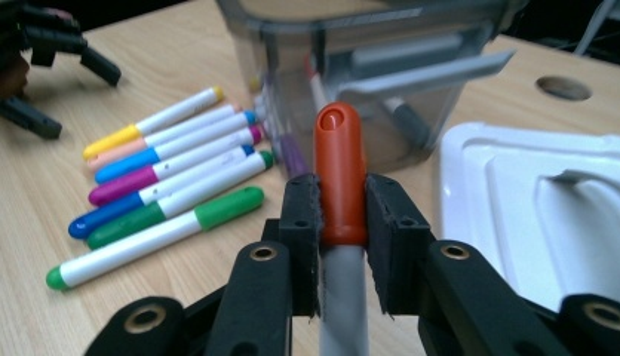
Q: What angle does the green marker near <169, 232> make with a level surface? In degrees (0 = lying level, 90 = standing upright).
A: 0 degrees
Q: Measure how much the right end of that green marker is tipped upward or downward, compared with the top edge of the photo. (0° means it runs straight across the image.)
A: up by 23 degrees
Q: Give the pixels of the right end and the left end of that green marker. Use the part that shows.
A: <262, 192> and <47, 284>
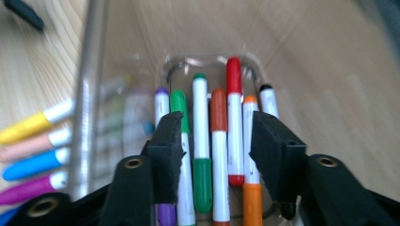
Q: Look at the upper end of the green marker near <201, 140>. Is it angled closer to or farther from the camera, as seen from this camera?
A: farther
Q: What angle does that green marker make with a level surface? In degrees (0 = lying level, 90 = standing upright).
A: 2 degrees
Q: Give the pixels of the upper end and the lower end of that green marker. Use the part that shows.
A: <199, 73> and <203, 212>
